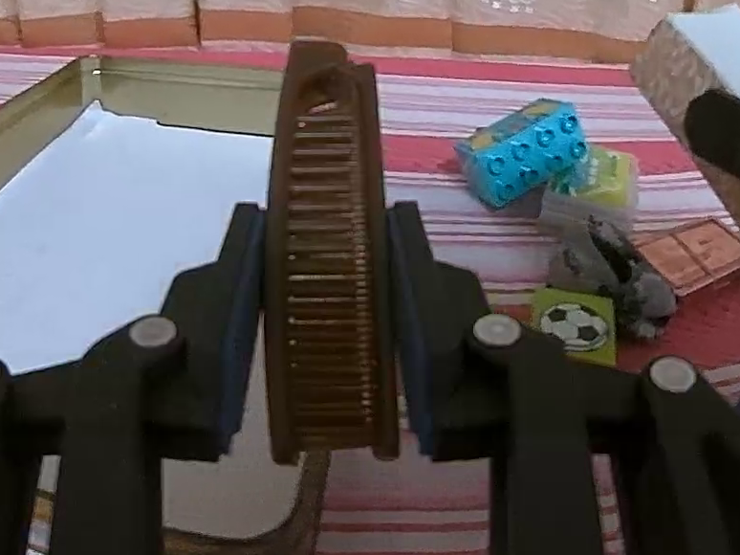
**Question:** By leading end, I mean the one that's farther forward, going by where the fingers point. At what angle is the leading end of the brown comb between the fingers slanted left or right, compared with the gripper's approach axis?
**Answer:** Left by 1 degree

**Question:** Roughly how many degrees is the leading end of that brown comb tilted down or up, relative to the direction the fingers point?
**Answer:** Up by 34 degrees

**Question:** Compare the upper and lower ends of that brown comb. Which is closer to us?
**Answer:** Lower

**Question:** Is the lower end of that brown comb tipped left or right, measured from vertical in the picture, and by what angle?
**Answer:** Right by 1 degree

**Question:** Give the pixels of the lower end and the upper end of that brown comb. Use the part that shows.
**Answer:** (336, 463) and (325, 41)

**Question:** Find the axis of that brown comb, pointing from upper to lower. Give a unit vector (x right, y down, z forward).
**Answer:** [0.06, 0.93, -0.35]

